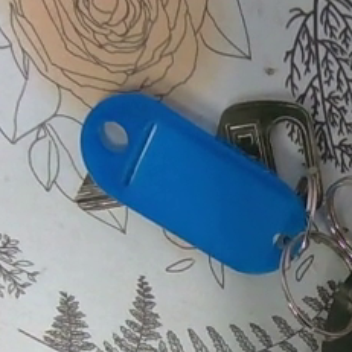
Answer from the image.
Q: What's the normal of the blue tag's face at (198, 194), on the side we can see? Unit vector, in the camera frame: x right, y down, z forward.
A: [-0.28, 0.20, -0.94]
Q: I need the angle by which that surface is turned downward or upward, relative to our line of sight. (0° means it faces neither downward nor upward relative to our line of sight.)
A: 14 degrees downward.
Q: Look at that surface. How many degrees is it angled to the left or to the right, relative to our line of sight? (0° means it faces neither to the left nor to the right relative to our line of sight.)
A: 15 degrees to the left.
